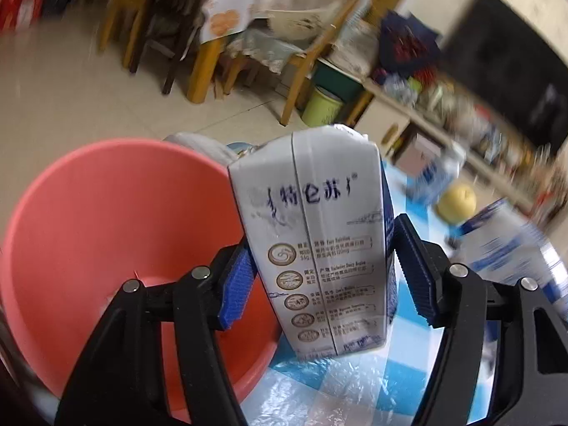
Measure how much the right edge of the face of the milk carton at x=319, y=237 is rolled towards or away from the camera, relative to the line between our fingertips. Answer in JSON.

{"direction": "away", "degrees": 4}

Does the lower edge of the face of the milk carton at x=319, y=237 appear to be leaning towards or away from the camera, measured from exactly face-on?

away

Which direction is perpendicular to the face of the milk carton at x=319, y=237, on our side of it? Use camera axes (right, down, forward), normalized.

(-0.09, 0.44, -0.89)

